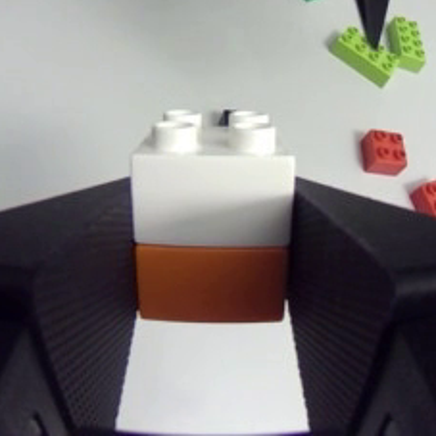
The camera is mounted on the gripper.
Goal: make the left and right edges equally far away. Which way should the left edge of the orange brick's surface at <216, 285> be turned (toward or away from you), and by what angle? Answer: 0°
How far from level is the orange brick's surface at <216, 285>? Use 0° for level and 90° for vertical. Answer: 48°
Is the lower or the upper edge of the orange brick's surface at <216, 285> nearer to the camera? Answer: The upper edge
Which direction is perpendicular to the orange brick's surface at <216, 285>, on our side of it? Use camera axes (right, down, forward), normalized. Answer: (0.00, 0.41, -0.91)
